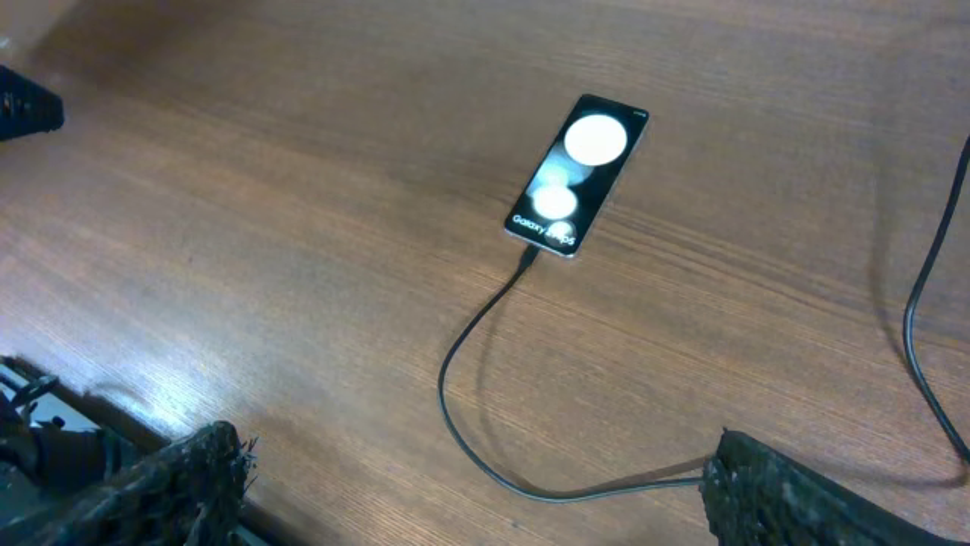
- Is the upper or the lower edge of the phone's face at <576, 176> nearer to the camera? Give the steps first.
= Normal (right, down, forward): x=-0.19, y=-0.40, z=-0.90
Result: lower
